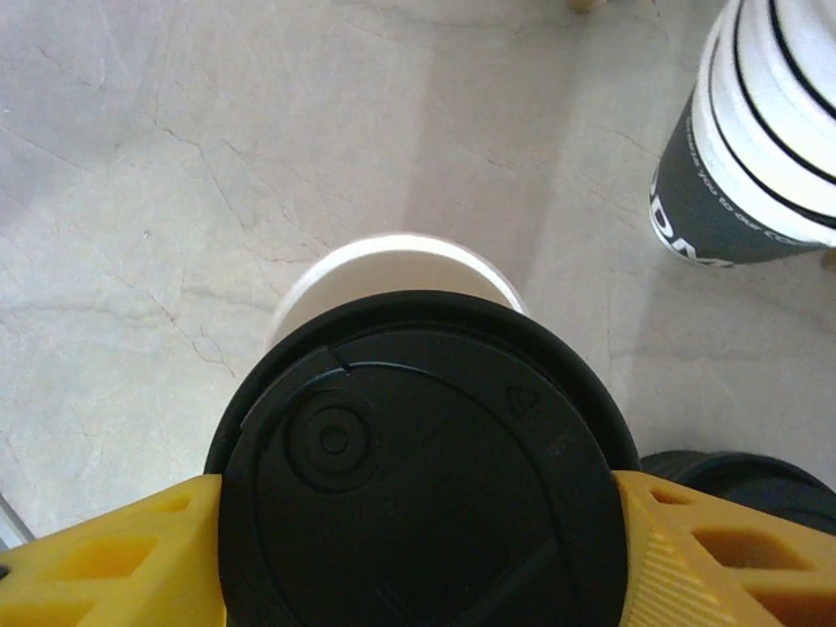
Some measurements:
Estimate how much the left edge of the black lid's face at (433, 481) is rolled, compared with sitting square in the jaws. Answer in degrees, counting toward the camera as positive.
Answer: -4
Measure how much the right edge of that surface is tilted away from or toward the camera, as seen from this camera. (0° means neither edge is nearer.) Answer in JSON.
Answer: {"direction": "toward", "degrees": 3}
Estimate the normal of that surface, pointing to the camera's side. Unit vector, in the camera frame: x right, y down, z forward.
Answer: [-0.07, -0.17, -0.98]
